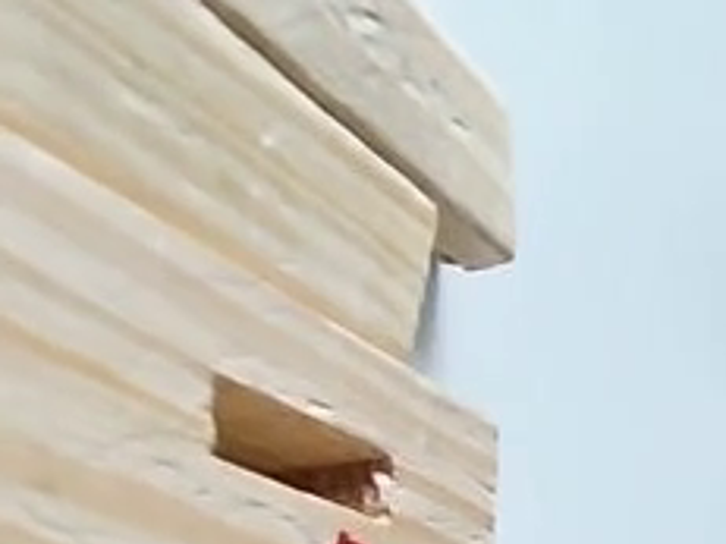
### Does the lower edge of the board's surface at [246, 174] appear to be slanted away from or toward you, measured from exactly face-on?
Toward me.

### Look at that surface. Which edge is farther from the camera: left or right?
The right edge.

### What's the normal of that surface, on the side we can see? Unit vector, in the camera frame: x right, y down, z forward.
(0.79, -0.17, -0.59)

